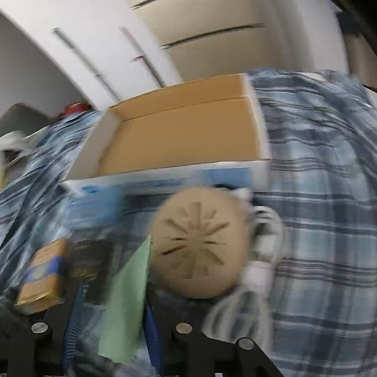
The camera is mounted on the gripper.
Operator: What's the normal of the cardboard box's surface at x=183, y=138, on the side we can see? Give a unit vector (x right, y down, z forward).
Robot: [-0.29, -0.62, -0.73]
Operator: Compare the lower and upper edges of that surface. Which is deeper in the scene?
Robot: upper
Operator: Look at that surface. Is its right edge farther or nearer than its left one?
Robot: nearer
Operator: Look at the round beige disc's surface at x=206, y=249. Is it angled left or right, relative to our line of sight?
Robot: left
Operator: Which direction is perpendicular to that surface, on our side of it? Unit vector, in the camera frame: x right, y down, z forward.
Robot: [-0.47, -0.32, -0.82]
